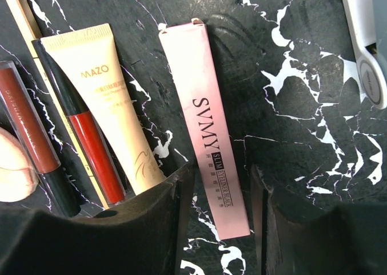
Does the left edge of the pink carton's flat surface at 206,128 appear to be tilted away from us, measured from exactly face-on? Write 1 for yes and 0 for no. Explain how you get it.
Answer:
Normal (right, down, forward): [-0.18, 0.44, -0.88]
Result: 1
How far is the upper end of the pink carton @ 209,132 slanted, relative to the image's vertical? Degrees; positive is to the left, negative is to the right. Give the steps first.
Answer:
Ends: upper 180,21; lower 236,238
Result: 15
